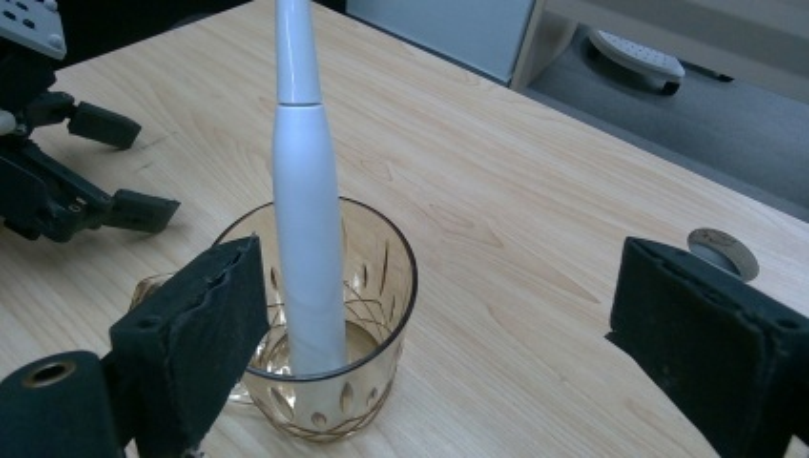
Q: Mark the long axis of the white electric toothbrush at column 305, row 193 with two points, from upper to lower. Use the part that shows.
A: column 293, row 0 and column 318, row 372
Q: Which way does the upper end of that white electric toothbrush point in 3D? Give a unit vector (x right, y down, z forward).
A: (0.01, -0.94, -0.34)
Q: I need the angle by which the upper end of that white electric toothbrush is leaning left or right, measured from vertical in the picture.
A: 4° left
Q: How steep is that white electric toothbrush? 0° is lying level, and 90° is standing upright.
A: 59°
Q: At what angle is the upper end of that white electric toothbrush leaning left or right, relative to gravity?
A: 4° right
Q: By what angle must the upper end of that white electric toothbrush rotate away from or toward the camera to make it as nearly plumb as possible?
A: turn it 31° toward the camera
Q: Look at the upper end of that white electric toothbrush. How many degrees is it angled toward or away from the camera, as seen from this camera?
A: 17° toward
